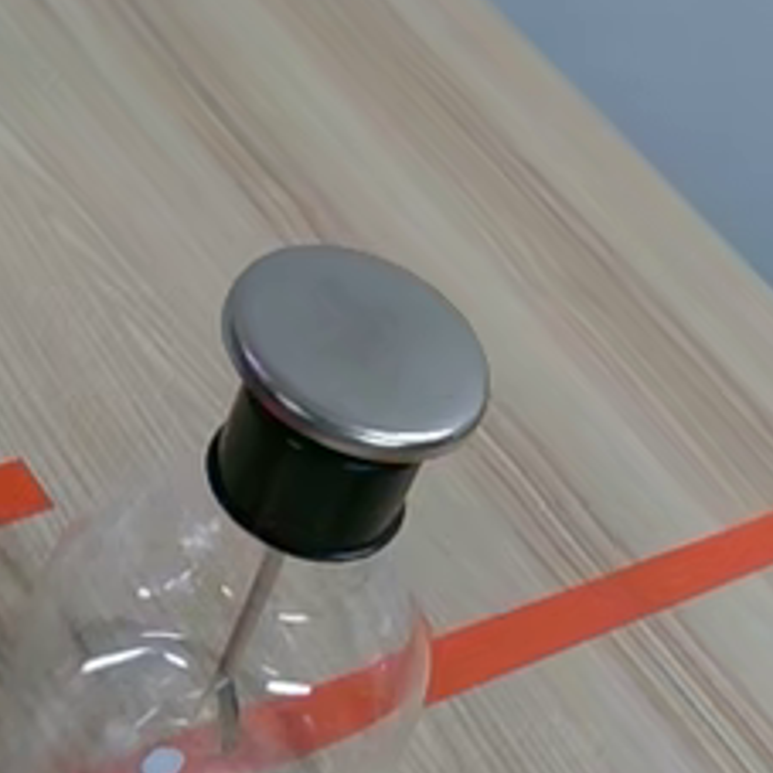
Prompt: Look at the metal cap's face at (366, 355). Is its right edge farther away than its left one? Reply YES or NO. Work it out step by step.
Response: Normal (right, down, forward): (0.31, -0.69, -0.65)
Result: YES

